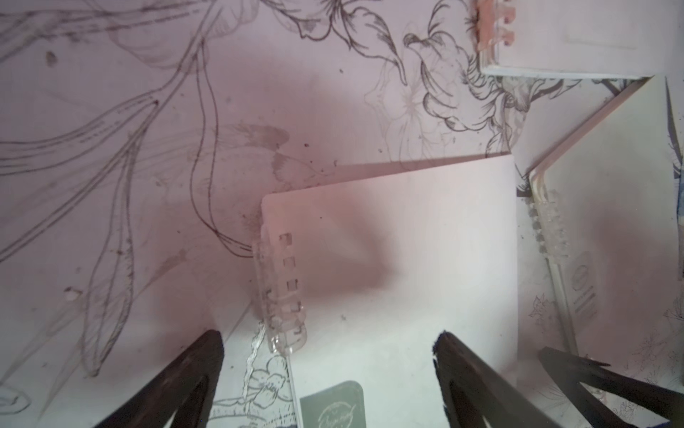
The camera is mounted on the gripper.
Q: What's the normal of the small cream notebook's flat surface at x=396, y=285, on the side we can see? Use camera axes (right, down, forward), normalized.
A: (0.37, 0.13, -0.92)
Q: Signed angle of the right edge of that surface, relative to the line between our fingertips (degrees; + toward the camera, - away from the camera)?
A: -19
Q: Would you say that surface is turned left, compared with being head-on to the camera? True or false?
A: false
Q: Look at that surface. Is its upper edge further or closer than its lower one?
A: closer
